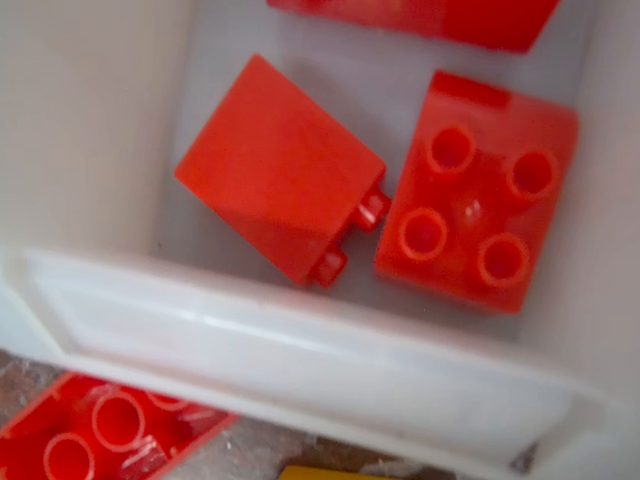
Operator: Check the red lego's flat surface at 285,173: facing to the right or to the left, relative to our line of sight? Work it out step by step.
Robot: Normal (right, down, forward): (-0.10, -0.19, -0.98)
Result: To the left
